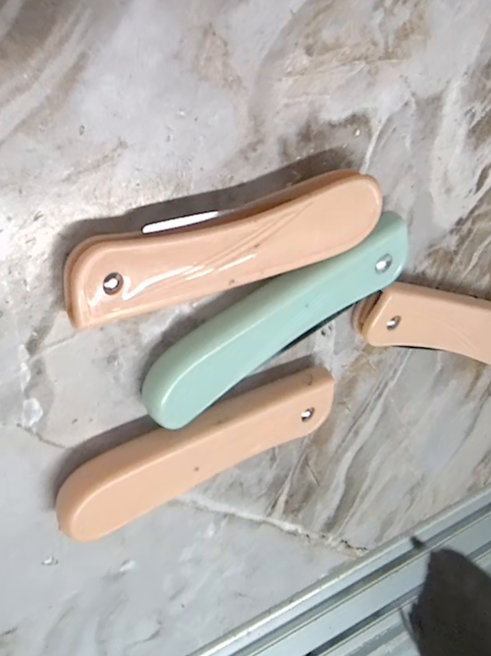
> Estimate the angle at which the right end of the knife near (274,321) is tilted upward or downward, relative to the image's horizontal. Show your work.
Ends: right (412,234); left (144,403)
Result: 32 degrees up
